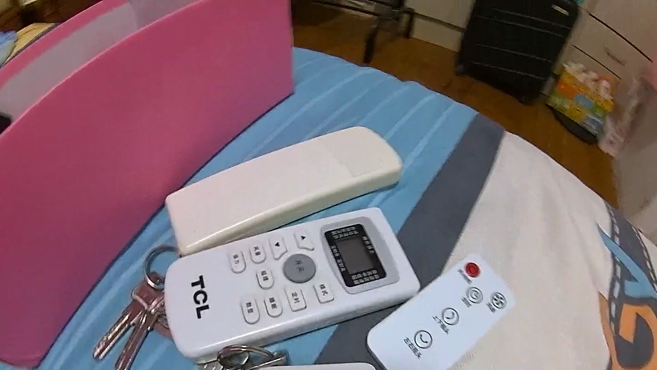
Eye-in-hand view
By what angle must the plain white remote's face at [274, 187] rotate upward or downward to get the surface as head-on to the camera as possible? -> turn it 45 degrees down
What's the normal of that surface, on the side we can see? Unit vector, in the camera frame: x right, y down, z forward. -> (0.01, -0.70, -0.71)
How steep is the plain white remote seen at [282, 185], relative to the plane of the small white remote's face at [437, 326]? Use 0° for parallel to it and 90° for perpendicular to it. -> 1 degree
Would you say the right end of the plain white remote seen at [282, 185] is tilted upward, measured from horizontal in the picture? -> yes
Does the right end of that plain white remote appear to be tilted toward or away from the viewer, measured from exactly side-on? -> away
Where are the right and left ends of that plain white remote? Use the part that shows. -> [397, 148] and [171, 233]
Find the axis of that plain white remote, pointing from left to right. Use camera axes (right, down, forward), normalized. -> (0.88, -0.32, 0.35)
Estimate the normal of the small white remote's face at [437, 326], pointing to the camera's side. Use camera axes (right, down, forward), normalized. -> (0.05, -0.70, -0.72)
